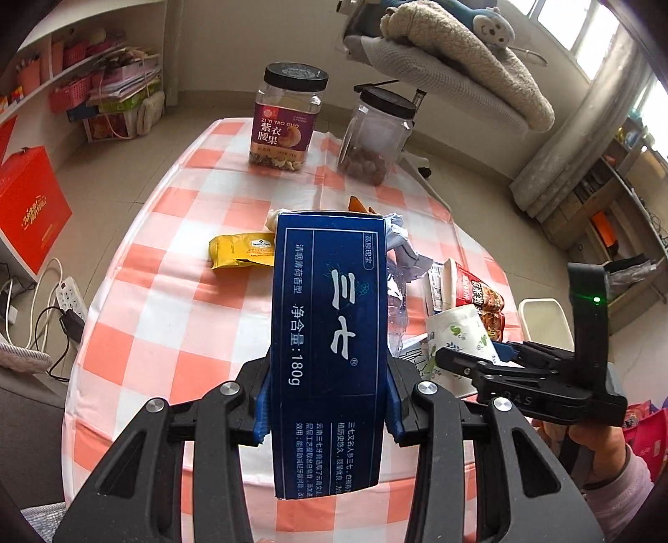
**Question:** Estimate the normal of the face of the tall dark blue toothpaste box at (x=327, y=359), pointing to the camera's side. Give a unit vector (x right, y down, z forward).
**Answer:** x=0.14, y=-0.14, z=-0.98

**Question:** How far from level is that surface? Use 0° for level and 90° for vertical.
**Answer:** 26°

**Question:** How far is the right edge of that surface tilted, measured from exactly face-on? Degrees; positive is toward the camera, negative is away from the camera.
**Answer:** -6

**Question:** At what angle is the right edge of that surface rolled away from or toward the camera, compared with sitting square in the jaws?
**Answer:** Away by 6°

